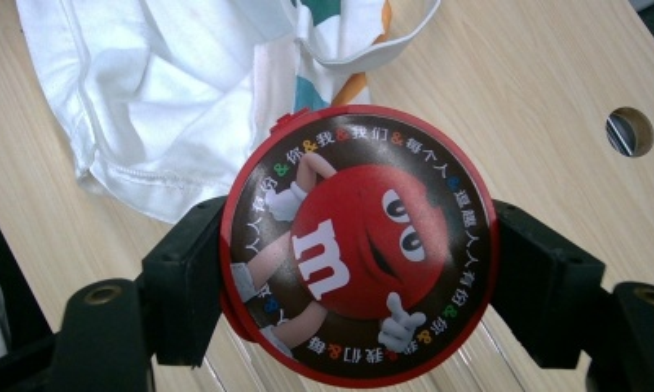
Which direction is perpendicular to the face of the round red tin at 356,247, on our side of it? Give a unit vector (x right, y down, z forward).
[0.05, 0.00, -1.00]
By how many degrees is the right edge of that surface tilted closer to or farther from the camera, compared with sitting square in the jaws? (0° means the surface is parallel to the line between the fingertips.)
1 deg farther
